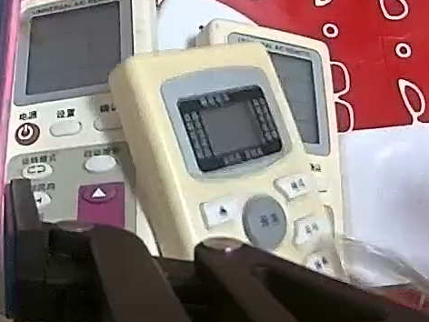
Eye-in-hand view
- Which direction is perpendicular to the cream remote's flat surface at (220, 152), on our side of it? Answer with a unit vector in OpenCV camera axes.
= [0.54, -0.32, -0.78]
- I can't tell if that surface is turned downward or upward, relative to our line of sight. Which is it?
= up
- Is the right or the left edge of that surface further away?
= right
